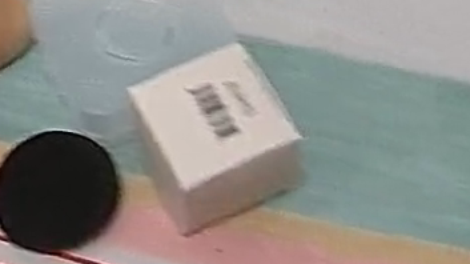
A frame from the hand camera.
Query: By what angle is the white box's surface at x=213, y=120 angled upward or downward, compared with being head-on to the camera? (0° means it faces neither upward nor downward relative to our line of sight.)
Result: 30° up
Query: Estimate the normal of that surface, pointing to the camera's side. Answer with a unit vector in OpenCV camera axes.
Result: [0.03, -0.48, -0.87]
